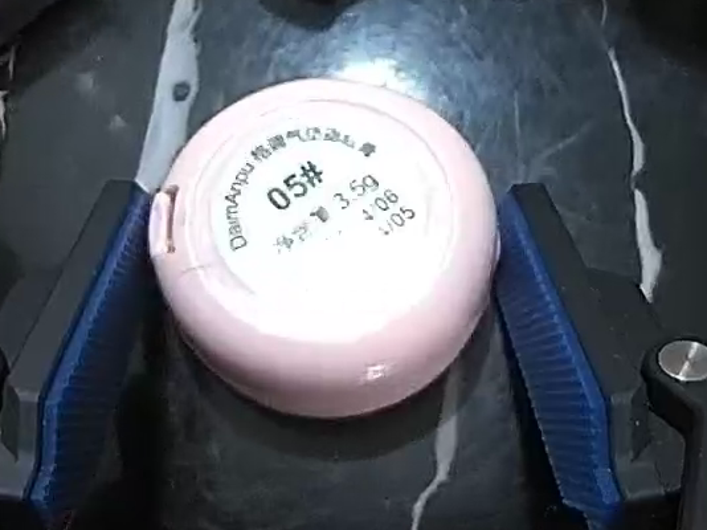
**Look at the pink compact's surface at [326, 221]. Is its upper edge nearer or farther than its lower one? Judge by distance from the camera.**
Farther.

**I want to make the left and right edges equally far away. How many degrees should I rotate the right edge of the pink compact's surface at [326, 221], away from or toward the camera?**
Turn it away from the camera by 4 degrees.

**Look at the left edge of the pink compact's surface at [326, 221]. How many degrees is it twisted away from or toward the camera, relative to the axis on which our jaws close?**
Away by 4 degrees.

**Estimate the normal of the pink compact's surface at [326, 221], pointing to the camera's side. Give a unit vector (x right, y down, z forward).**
x=-0.03, y=-0.36, z=-0.93

